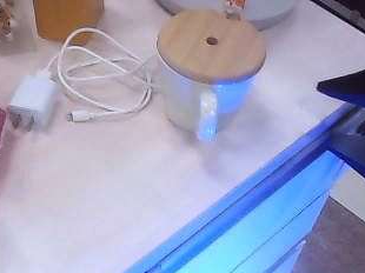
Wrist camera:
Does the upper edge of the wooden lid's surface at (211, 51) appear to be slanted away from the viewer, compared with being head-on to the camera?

Yes.

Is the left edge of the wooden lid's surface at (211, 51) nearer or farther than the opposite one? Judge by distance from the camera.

Nearer.

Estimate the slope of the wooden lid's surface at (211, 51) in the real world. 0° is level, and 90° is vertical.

1 deg.

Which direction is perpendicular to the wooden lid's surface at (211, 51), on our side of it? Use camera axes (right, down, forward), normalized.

(0.10, -0.71, -0.70)

